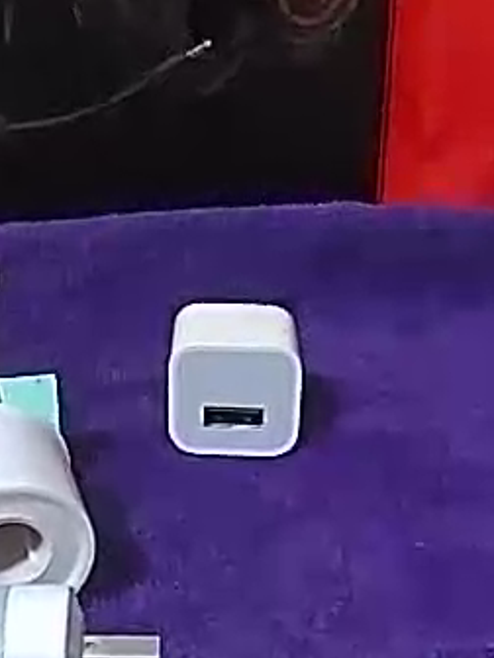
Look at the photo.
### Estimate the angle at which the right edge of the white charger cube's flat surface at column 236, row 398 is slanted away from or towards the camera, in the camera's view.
Away from the camera by 1°.

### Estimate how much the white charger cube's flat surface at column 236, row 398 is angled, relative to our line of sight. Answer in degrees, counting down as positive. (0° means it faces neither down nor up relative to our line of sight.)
19

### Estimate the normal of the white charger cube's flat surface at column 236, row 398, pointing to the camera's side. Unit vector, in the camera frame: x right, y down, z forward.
(0.02, 0.26, -0.96)

